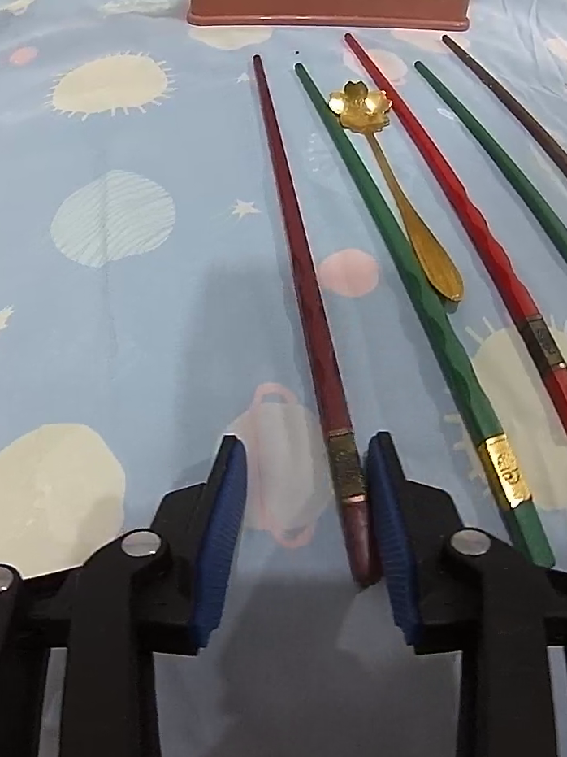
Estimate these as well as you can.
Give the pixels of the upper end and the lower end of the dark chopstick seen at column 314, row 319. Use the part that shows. column 255, row 54 and column 370, row 585
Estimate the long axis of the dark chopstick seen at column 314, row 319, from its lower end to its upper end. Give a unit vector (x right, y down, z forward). [-0.15, -0.88, 0.44]
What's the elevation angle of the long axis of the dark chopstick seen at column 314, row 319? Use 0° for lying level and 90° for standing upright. 1°
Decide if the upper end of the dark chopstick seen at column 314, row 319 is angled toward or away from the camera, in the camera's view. Away
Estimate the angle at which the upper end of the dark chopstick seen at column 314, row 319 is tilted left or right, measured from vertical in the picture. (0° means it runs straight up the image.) 12° left
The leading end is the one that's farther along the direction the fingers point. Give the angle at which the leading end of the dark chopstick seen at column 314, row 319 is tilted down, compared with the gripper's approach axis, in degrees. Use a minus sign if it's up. -42
